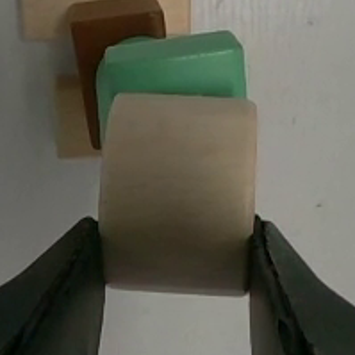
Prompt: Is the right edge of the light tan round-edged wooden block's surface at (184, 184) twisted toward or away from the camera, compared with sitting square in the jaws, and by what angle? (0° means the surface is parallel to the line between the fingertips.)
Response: away by 6°

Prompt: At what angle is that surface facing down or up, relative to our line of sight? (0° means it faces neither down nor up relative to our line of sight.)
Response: up by 4°

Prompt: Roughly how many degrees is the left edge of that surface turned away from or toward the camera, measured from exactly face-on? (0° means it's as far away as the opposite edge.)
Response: toward by 4°

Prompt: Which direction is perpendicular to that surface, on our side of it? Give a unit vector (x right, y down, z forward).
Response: (0.06, -0.08, -1.00)

